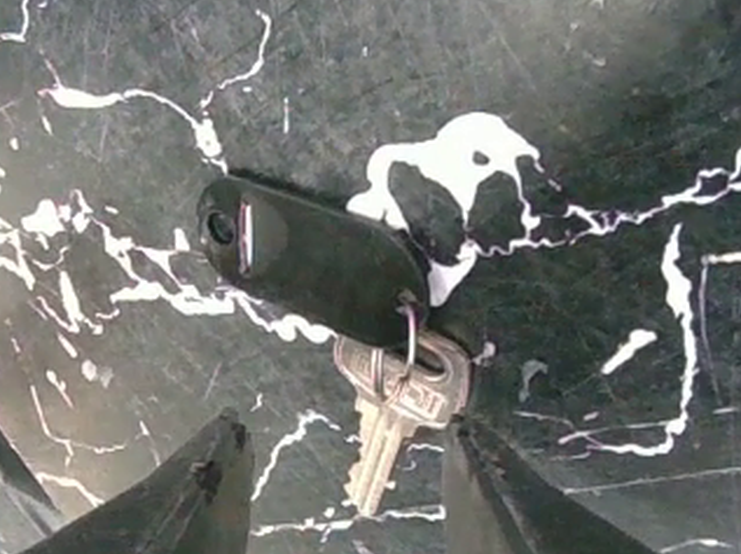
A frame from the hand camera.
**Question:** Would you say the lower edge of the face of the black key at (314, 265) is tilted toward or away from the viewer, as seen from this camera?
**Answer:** away from the viewer

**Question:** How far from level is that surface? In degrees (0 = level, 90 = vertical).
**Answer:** 7°

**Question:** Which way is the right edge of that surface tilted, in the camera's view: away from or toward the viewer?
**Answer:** toward the viewer

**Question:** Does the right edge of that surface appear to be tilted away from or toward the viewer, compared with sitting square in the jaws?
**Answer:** toward the viewer

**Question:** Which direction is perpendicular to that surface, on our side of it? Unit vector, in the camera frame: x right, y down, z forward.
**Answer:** x=-0.58, y=0.36, z=-0.73

